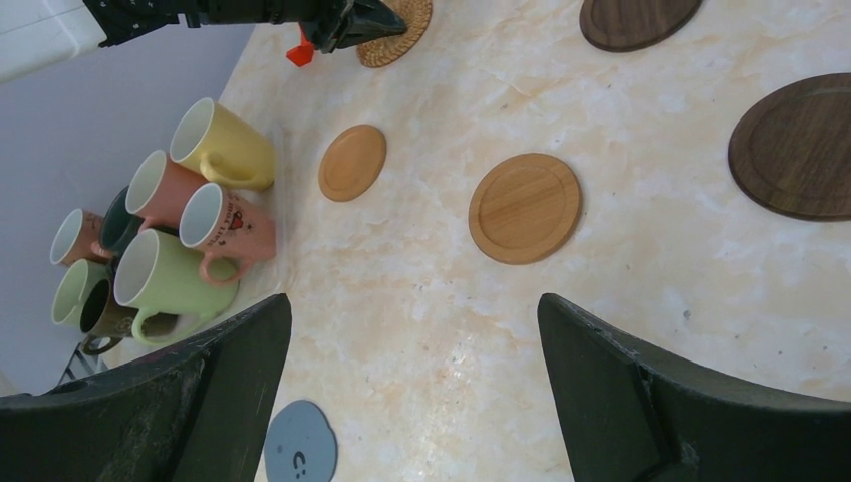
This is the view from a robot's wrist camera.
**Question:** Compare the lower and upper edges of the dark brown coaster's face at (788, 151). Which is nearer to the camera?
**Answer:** lower

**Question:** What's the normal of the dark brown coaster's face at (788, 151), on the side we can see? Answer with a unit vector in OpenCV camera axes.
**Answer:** (-0.55, -0.33, -0.77)

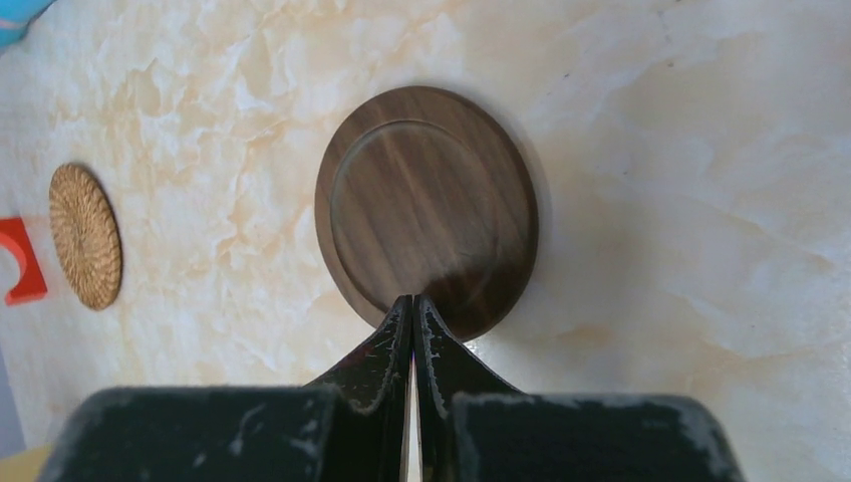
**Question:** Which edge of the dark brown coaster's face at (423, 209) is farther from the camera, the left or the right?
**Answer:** left

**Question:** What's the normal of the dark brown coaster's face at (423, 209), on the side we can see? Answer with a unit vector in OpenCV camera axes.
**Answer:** (-0.55, 0.15, -0.82)

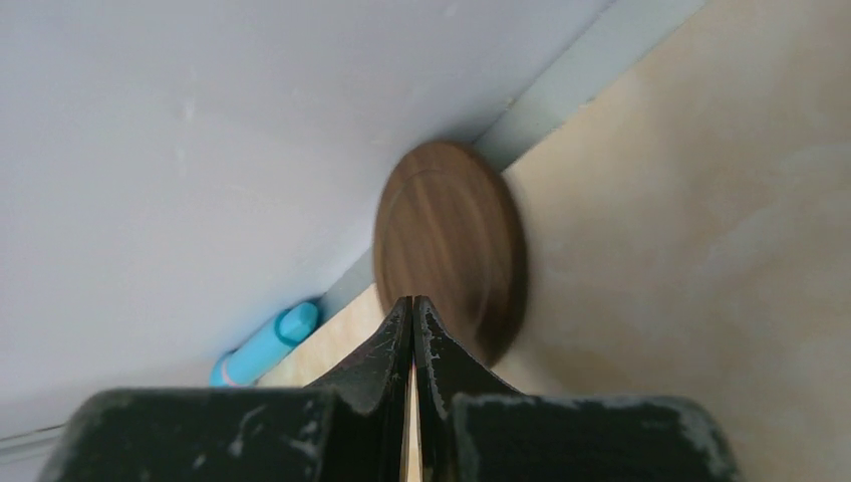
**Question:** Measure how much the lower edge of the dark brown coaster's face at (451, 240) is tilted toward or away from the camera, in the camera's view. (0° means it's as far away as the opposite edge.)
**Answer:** away by 4°

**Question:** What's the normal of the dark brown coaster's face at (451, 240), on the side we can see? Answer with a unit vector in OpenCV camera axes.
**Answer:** (-0.82, 0.04, -0.57)

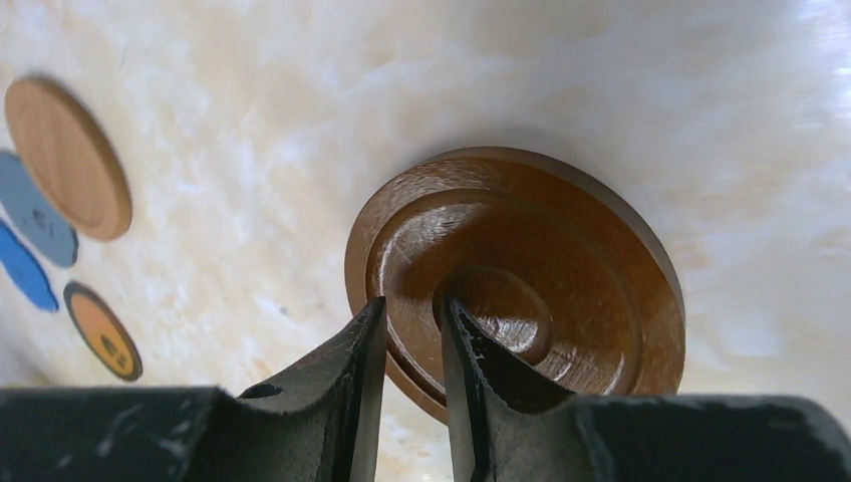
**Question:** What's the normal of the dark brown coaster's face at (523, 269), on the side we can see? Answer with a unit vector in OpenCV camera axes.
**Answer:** (-0.46, 0.38, -0.80)

